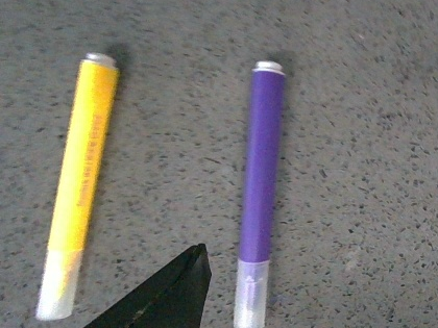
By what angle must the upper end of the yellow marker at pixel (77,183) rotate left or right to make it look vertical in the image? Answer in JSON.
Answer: {"turn": "left", "degrees": 11}
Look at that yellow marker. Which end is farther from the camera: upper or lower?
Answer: Lower
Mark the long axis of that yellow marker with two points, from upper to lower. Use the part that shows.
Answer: (101,54) and (52,320)
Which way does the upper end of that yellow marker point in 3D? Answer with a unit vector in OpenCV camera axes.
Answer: [0.20, -0.98, -0.08]
